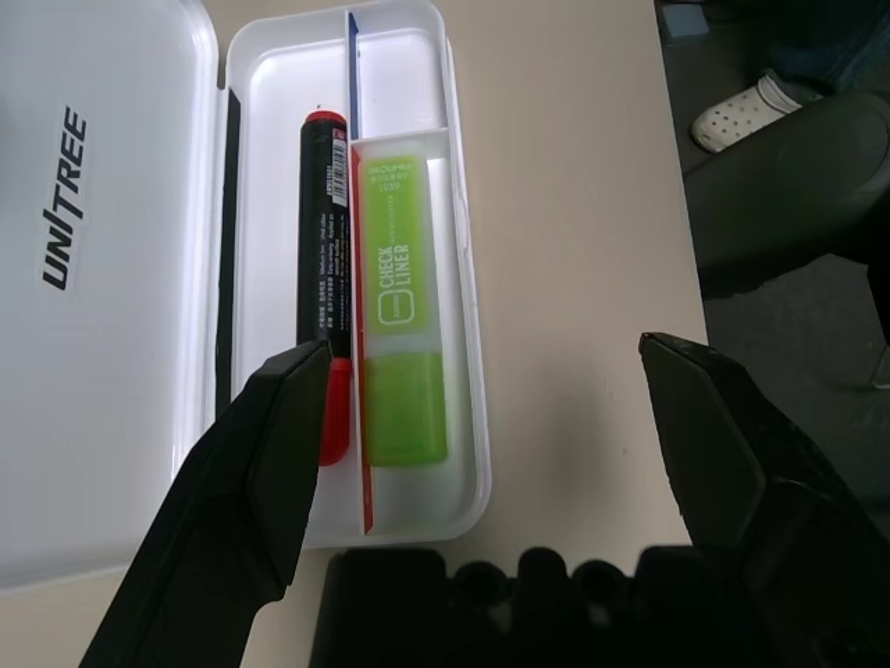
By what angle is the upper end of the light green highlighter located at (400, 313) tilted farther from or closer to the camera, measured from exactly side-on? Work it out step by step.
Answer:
Ends: upper (394, 157); lower (407, 465)
Axis, lower to upper (right, down, forward): (-0.06, -0.97, 0.25)
Result: 18 degrees farther from the camera.
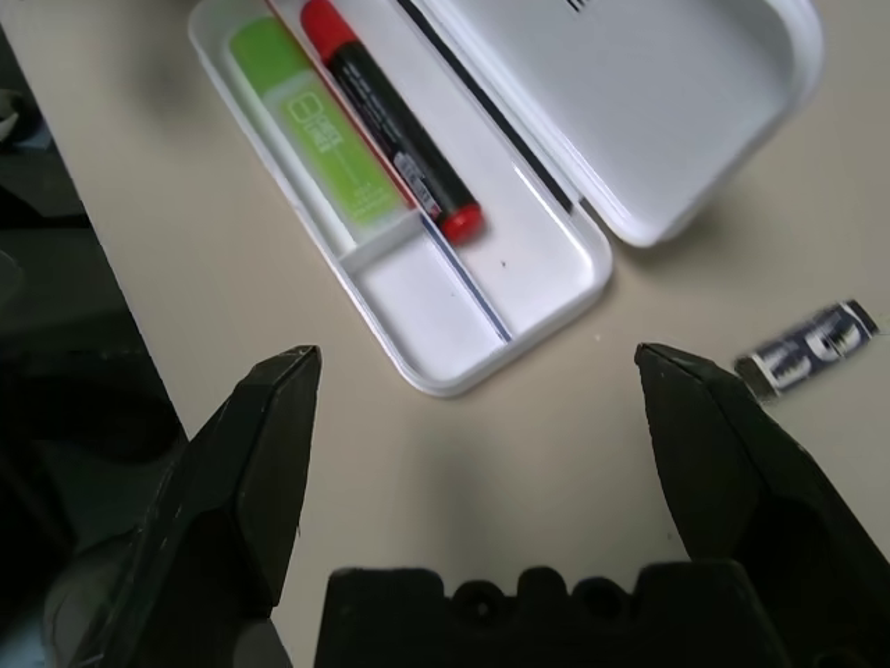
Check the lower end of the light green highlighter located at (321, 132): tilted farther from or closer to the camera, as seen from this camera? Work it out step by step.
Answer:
Ends: lower (384, 225); upper (249, 24)
Axis, upper to lower (right, down, forward): (0.54, 0.81, -0.23)
Result: Closer to the camera.
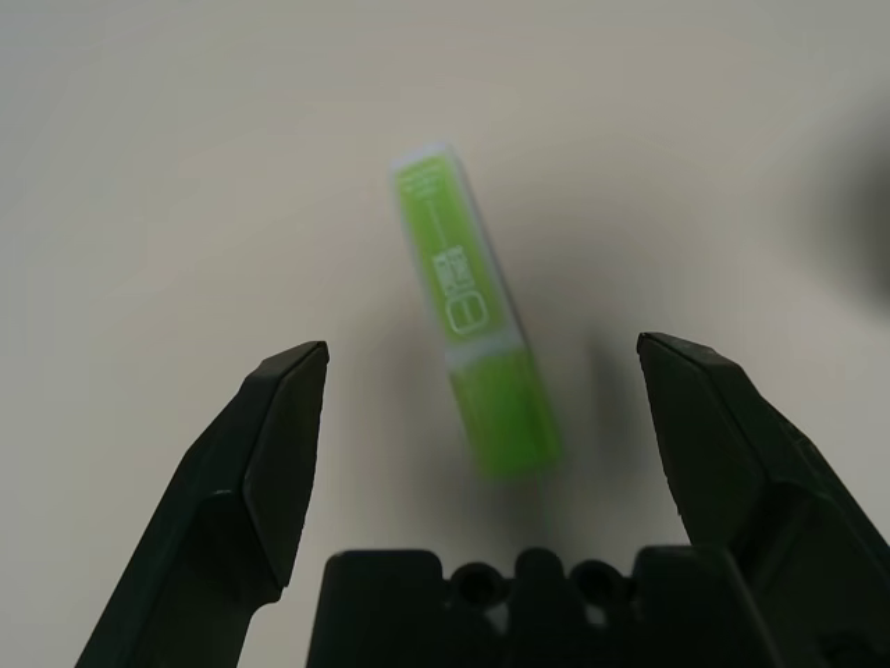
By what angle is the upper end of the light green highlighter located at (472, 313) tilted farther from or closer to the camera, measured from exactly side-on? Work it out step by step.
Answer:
Ends: upper (417, 151); lower (525, 473)
Axis, lower to upper (right, down, forward): (-0.29, -0.92, 0.25)
Result: 17 degrees farther from the camera.
